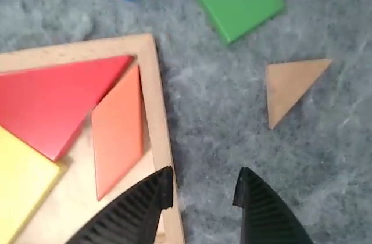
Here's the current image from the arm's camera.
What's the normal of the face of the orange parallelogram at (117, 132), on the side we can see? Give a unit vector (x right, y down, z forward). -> (-0.01, 0.06, -1.00)
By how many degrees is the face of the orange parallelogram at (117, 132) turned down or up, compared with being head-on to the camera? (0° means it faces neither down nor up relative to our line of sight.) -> Down by 6°
